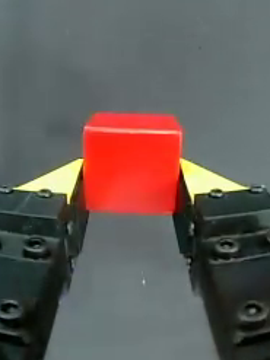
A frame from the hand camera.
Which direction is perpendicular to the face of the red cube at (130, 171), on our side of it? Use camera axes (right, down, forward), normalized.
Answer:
(-0.04, 0.37, -0.93)
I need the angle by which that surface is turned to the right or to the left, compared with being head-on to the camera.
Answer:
3 degrees to the left
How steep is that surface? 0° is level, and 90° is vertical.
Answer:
2 degrees
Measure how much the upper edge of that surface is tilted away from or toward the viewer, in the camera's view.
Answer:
20 degrees toward the viewer
